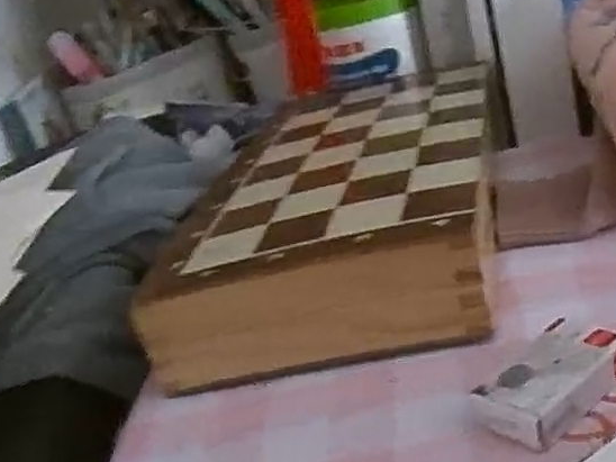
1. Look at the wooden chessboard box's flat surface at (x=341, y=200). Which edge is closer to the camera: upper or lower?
Lower
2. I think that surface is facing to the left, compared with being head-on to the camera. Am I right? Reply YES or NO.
YES
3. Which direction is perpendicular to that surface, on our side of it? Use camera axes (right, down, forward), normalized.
(-0.29, -0.89, -0.36)
